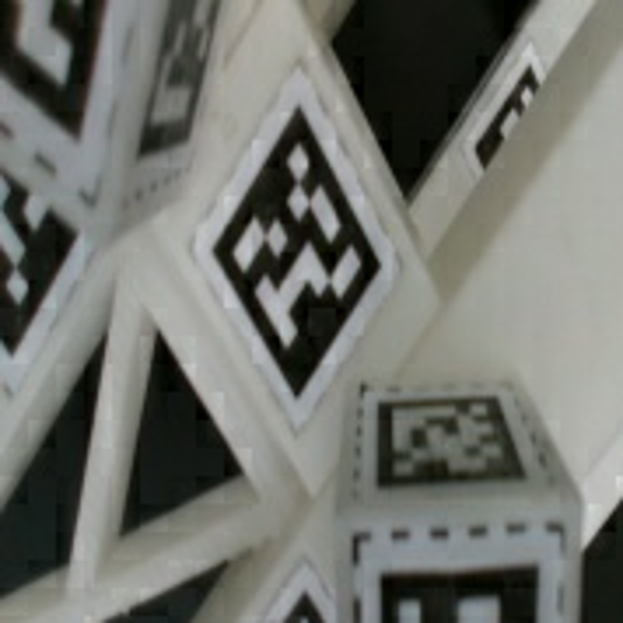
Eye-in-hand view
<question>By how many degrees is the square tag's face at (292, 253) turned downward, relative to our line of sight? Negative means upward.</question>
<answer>9</answer>
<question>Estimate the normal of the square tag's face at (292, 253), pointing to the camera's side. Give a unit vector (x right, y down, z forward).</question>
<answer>(-0.08, 0.21, -0.97)</answer>
